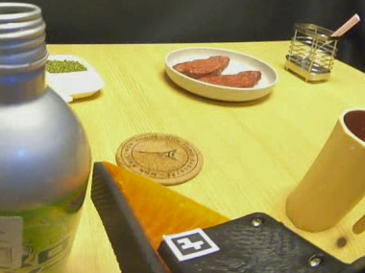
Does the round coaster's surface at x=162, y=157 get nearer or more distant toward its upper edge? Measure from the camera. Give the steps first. Normal (right, down, forward): (0.26, -0.76, -0.60)
Result: more distant
